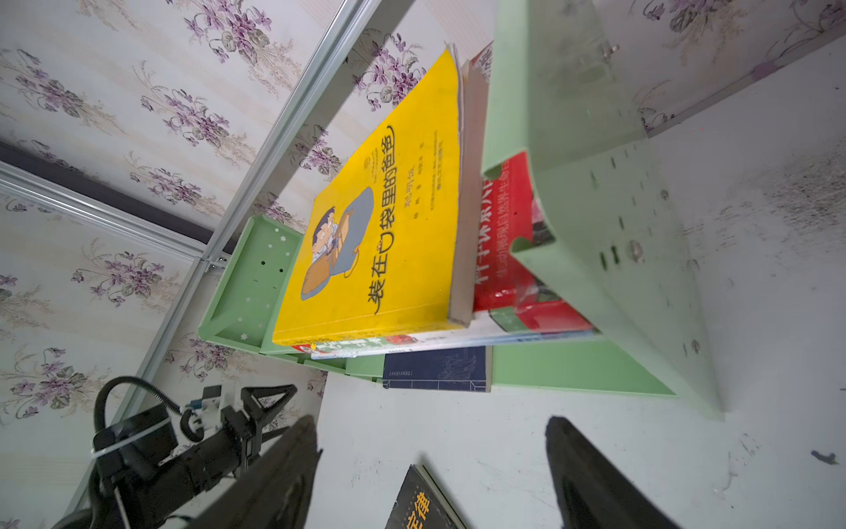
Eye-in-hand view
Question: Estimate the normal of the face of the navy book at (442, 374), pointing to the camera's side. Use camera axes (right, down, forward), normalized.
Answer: x=-0.73, y=-0.33, z=-0.60

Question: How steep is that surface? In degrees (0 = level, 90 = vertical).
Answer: 4°

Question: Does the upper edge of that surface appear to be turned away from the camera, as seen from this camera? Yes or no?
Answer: yes

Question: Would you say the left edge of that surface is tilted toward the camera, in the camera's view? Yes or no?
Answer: no

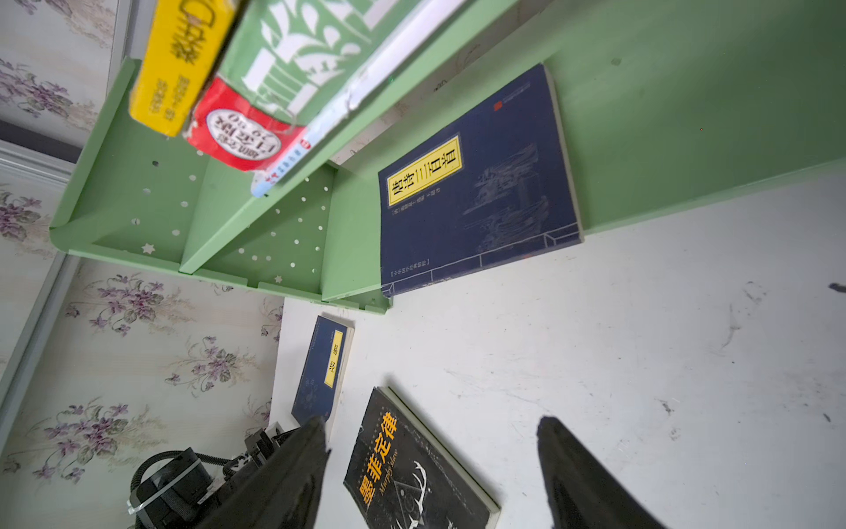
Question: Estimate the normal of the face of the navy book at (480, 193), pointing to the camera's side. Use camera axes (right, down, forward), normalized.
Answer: x=-0.68, y=-0.21, z=-0.70

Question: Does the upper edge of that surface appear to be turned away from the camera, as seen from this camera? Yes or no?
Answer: yes

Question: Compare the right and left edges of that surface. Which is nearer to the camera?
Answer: right

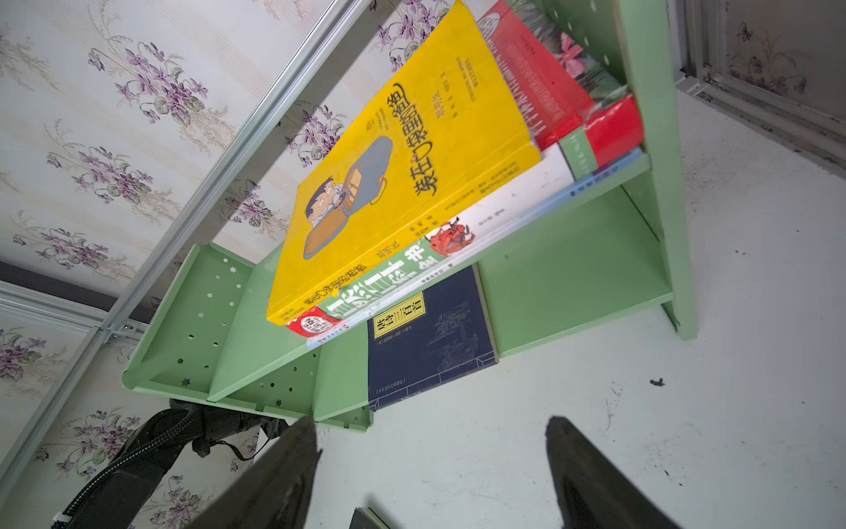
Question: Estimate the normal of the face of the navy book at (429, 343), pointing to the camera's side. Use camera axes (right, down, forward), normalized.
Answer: x=-0.63, y=-0.43, z=-0.65

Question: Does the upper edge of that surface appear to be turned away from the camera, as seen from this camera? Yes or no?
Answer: yes

